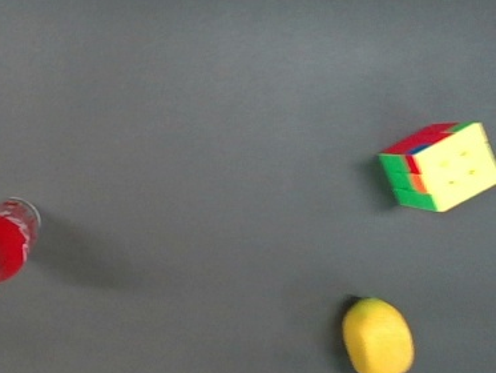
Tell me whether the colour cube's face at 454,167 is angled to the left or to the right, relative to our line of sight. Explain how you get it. Normal (right, down, forward): (0.28, 0.08, -0.96)
Result: to the right
